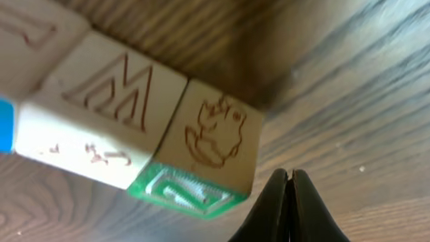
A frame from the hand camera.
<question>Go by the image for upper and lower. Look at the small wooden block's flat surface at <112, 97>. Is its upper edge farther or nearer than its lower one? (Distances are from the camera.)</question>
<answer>farther</answer>
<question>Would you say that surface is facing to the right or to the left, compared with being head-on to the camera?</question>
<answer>to the right</answer>
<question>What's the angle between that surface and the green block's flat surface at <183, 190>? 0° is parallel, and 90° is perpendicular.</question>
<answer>82°</answer>
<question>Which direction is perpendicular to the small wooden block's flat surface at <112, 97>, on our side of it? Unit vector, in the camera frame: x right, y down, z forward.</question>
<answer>[0.43, -0.39, -0.81]</answer>
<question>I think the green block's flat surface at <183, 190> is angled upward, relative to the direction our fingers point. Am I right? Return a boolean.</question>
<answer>false</answer>
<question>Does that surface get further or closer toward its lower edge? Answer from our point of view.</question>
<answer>further</answer>
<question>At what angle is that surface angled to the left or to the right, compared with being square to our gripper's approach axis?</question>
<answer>1° to the left</answer>
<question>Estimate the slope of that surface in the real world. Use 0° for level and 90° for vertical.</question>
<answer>5°</answer>
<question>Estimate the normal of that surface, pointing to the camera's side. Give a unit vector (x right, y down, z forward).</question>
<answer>[-0.20, 0.75, -0.63]</answer>
